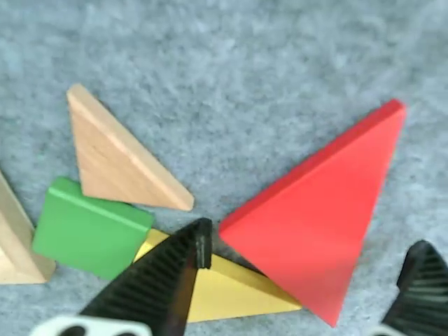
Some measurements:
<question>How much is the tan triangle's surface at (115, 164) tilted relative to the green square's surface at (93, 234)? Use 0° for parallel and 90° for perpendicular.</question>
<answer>1°</answer>
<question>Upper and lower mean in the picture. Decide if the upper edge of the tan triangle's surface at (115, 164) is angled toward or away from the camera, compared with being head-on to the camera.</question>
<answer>toward the camera</answer>
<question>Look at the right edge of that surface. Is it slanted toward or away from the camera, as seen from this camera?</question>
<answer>toward the camera</answer>
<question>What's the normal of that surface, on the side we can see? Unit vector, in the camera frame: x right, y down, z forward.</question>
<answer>[-0.09, 0.53, -0.84]</answer>
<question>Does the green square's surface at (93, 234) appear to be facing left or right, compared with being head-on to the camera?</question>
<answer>left</answer>
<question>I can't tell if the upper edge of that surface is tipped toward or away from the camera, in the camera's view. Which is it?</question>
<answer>toward the camera</answer>
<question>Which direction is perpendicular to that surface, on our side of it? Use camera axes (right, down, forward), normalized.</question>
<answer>[-0.09, 0.54, -0.84]</answer>
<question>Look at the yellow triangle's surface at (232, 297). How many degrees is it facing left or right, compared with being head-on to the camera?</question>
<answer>7° left</answer>
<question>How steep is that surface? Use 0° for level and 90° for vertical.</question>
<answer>2°</answer>
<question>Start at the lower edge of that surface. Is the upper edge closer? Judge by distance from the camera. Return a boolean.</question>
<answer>true</answer>
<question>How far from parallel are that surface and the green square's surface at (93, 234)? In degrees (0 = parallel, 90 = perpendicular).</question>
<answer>2°</answer>
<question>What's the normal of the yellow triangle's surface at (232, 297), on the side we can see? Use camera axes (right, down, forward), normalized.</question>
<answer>[-0.09, 0.57, -0.82]</answer>
